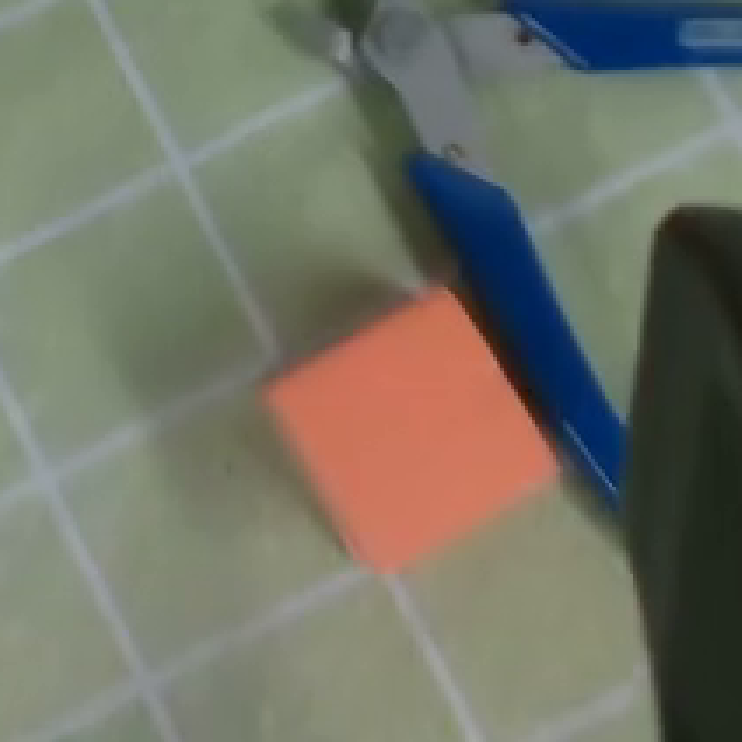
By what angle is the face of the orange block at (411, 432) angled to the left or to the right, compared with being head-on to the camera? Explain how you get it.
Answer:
Normal (right, down, forward): [0.12, 0.06, -0.99]
Result: Right by 8°.
